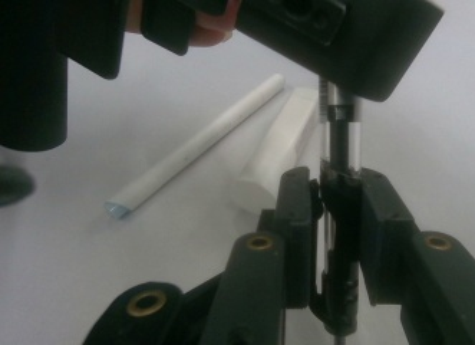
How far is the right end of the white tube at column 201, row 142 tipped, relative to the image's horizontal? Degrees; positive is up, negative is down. 39
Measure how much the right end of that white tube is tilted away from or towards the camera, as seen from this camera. 23° away
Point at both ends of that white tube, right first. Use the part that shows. column 282, row 77 and column 110, row 214
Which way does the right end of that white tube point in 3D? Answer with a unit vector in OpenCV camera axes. (0.67, -0.64, 0.37)
